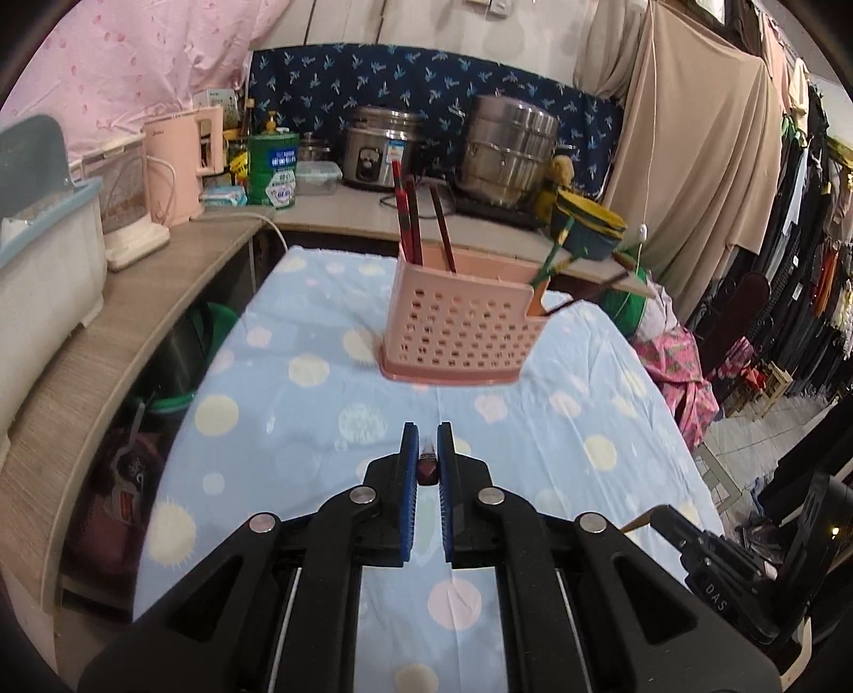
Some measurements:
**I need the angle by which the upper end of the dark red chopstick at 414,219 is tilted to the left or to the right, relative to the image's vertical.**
6 degrees left.

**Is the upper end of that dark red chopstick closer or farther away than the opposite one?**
Closer.

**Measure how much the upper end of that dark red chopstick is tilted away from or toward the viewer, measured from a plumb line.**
3 degrees toward.

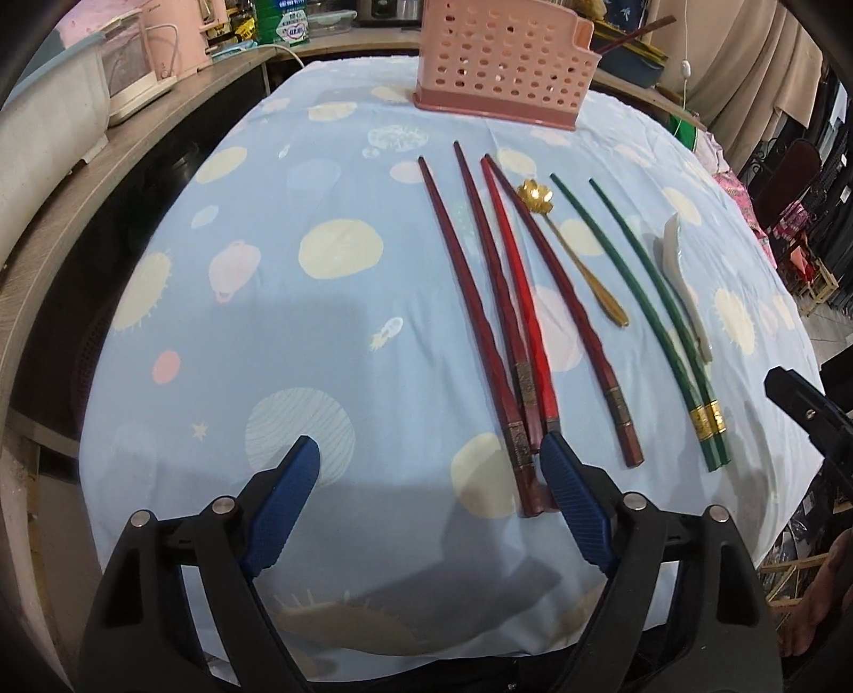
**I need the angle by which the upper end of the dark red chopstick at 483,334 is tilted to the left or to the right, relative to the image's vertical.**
18 degrees left.

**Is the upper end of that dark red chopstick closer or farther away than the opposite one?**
Farther away.

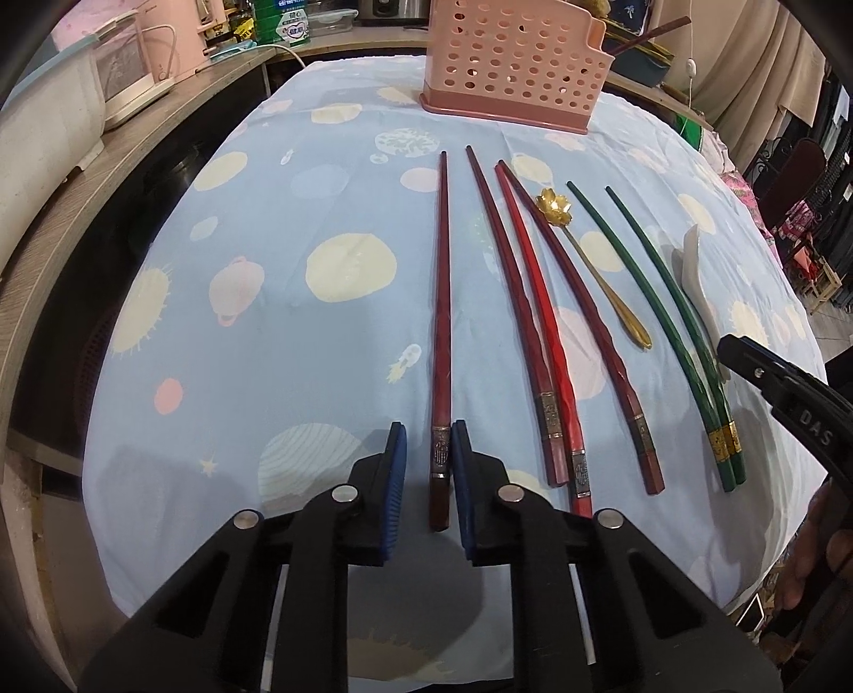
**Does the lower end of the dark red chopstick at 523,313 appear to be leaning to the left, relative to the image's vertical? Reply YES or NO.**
NO

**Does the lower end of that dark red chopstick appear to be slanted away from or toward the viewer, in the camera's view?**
Toward.

